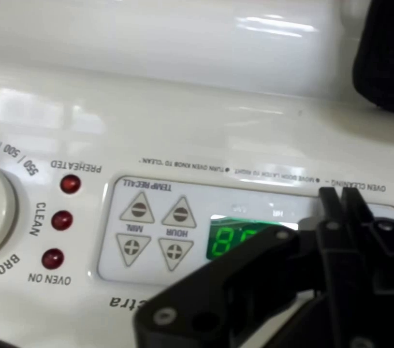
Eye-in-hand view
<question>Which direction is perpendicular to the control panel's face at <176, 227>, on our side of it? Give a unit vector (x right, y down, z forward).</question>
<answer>x=-0.12, y=-0.18, z=-0.98</answer>
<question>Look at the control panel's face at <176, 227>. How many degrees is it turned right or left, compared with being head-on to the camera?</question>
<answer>10° left.</answer>
